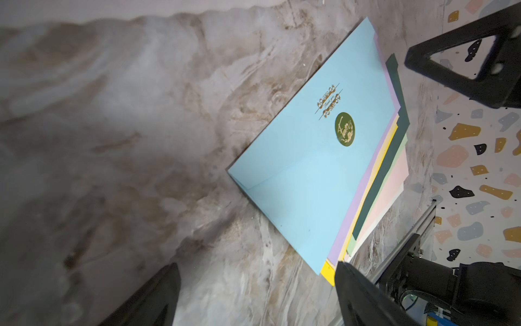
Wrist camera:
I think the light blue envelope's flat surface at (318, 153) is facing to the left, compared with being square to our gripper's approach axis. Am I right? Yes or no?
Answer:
no
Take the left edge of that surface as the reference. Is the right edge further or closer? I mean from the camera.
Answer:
further
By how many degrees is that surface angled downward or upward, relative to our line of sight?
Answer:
0°
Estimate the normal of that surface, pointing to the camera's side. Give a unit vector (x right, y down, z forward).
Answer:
[0.60, 0.03, -0.80]
